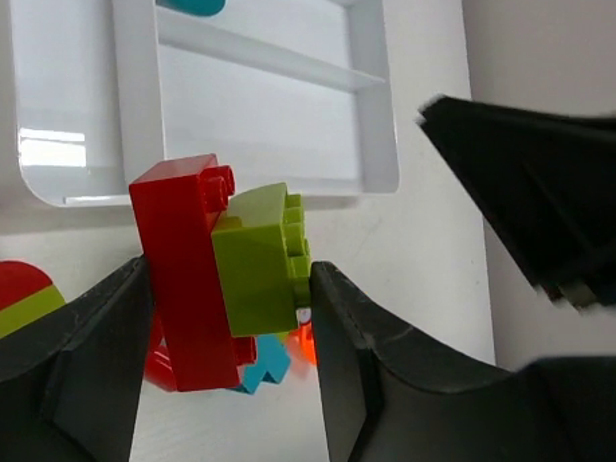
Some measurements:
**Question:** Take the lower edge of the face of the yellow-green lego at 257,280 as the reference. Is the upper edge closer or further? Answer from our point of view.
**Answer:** closer

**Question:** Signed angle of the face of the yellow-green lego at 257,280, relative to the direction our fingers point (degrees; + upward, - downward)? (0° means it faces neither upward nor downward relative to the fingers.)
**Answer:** 32

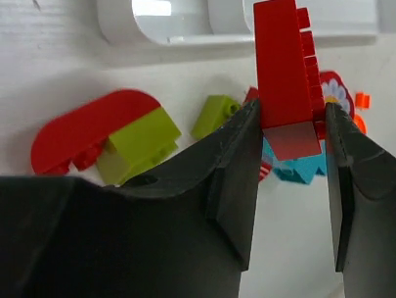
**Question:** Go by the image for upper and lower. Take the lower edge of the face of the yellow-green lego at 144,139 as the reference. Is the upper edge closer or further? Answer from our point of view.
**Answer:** further

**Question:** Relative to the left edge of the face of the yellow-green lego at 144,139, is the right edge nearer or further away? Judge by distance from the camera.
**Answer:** further away

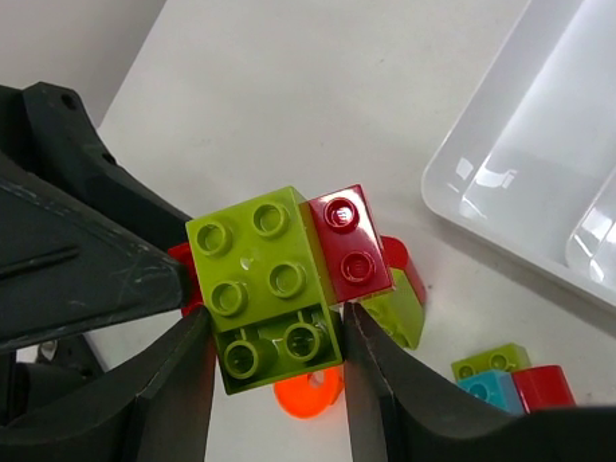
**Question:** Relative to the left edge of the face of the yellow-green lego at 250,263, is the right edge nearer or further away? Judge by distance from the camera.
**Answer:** nearer

